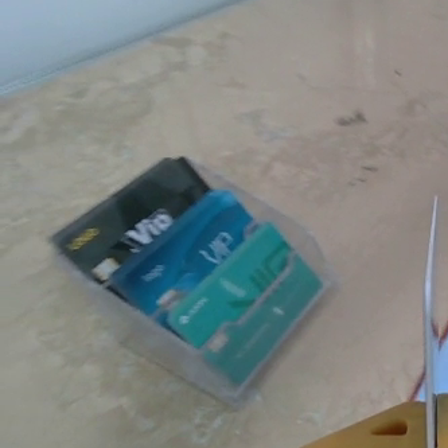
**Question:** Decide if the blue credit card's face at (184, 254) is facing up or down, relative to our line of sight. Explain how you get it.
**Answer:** Normal (right, down, forward): x=0.38, y=-0.26, z=-0.89
Result: up

